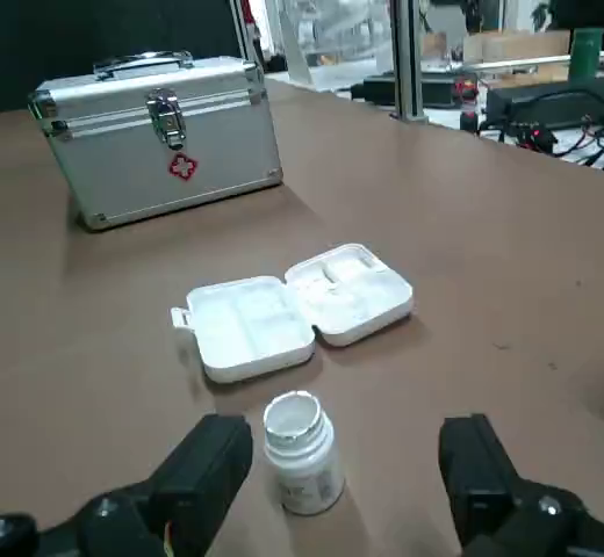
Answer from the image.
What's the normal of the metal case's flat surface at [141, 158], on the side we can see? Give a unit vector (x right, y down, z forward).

x=0.35, y=0.43, z=-0.83

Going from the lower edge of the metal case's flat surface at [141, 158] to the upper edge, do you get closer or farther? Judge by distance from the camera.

closer

